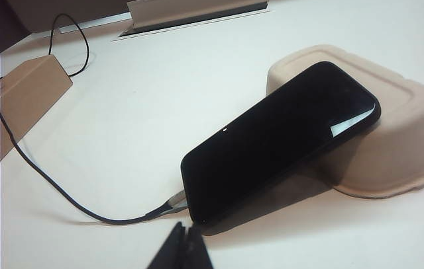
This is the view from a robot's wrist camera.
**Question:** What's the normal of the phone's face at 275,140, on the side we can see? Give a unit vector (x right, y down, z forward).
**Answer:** x=-0.52, y=-0.53, z=-0.67

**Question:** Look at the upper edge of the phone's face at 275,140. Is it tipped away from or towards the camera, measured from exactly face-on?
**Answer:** away

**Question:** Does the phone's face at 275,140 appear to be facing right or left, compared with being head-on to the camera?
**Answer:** left

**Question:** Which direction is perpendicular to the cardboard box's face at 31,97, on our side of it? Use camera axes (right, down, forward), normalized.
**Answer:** x=0.95, y=-0.09, z=-0.29

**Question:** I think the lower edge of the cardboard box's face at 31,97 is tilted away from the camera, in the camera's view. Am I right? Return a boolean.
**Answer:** false

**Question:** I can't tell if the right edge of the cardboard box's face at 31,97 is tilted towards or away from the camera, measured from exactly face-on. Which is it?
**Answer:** away

